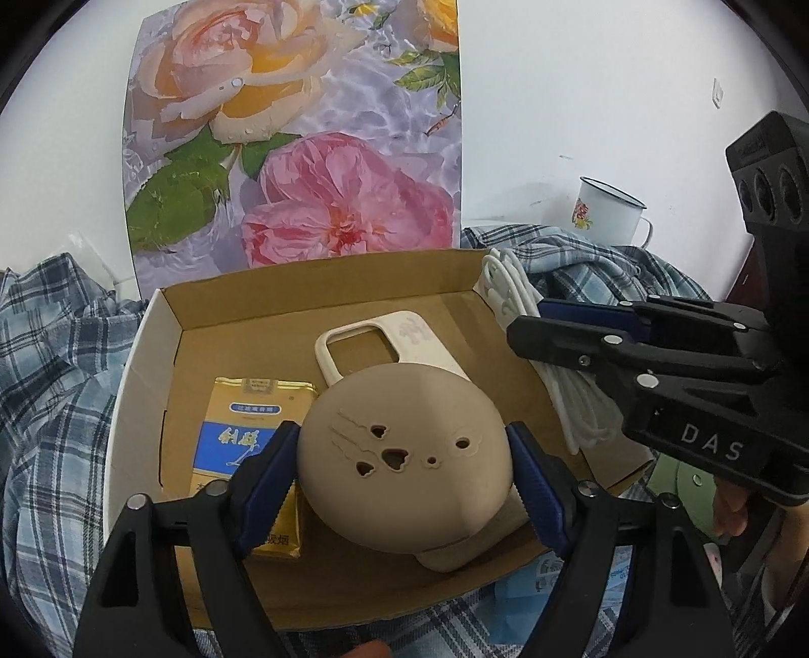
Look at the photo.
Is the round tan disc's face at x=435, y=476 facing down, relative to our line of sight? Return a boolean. false
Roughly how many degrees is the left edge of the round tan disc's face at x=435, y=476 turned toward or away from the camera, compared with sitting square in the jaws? 2° toward
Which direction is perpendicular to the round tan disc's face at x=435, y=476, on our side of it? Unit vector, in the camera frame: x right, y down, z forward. (0.05, -0.78, -0.63)
